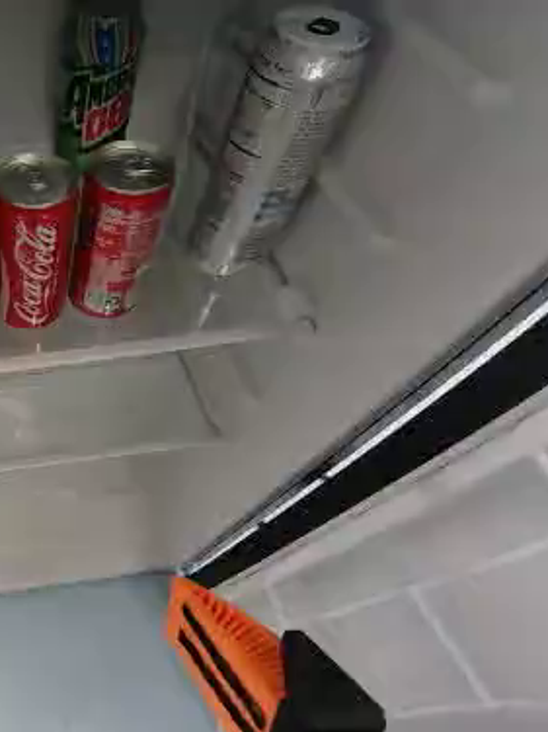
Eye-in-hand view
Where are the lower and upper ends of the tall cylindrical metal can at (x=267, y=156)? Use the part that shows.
(x=212, y=273) and (x=334, y=8)

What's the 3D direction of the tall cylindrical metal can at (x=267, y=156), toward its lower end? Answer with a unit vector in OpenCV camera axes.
(-0.41, 0.63, 0.65)

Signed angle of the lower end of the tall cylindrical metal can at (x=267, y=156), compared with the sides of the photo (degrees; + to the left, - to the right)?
25

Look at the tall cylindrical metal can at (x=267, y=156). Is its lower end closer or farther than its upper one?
farther

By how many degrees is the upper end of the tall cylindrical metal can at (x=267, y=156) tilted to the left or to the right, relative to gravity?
1 deg to the right

